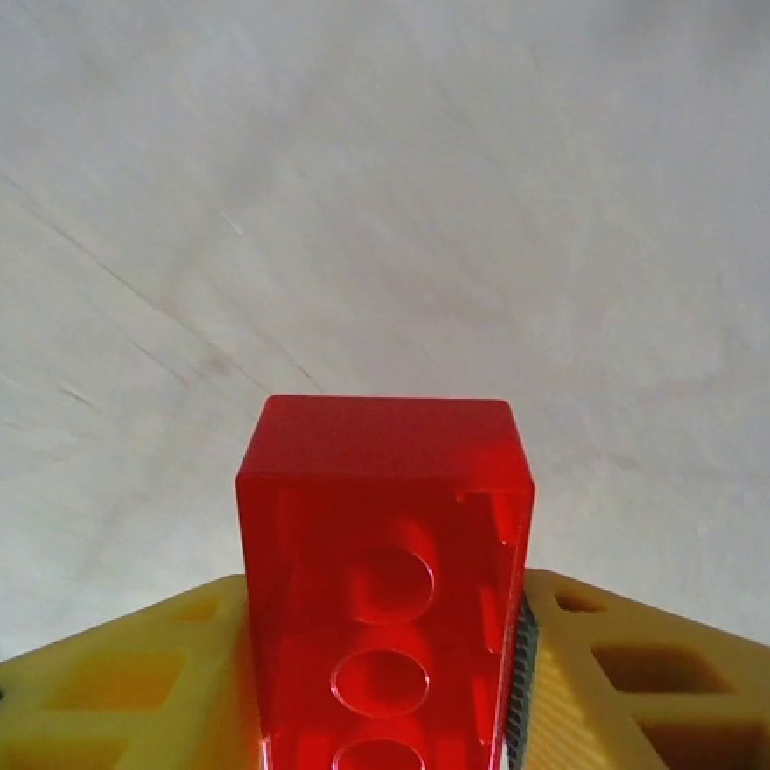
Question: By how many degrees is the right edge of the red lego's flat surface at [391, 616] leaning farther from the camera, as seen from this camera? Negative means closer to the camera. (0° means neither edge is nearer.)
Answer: 1

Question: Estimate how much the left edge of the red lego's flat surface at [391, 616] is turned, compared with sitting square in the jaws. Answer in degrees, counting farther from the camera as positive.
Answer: 0

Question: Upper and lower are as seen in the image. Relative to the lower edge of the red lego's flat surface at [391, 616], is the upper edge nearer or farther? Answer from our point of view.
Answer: Nearer.

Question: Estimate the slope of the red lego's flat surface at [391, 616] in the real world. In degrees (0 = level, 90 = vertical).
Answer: 6°.

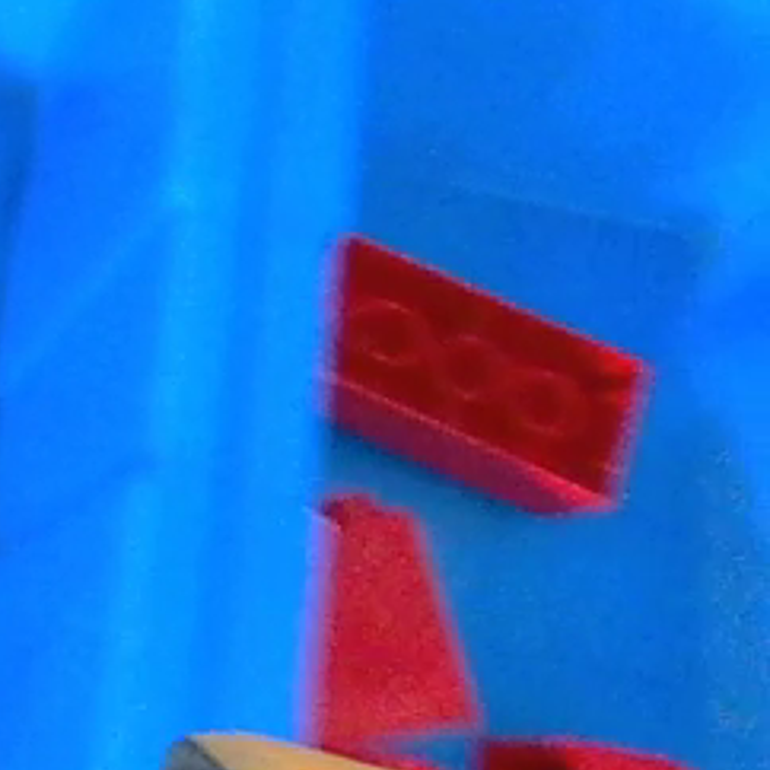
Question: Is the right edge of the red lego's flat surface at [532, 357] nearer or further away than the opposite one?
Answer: Further away.

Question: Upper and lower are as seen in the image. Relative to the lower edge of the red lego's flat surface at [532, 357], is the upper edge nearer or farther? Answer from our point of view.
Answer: Farther.

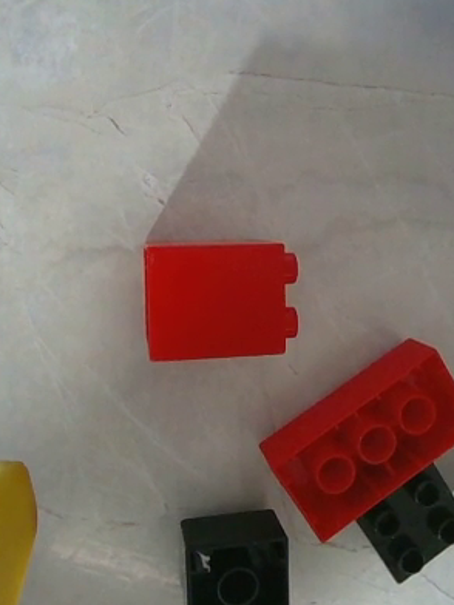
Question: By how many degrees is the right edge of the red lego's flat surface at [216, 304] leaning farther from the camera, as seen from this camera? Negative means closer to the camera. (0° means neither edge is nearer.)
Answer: 8

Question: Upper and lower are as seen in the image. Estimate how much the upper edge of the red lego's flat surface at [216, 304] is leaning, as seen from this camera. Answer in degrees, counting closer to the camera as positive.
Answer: 8

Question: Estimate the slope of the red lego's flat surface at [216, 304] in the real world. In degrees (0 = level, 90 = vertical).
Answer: 0°.

